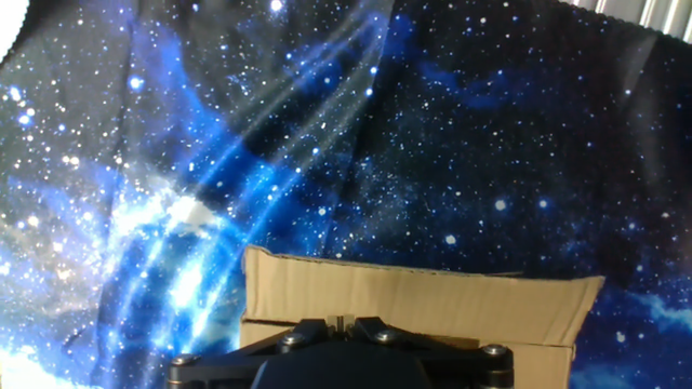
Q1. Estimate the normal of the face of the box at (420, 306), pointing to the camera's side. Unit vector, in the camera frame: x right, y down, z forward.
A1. x=-0.05, y=0.58, z=-0.81

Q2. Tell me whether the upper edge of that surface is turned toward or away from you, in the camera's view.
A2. Toward me

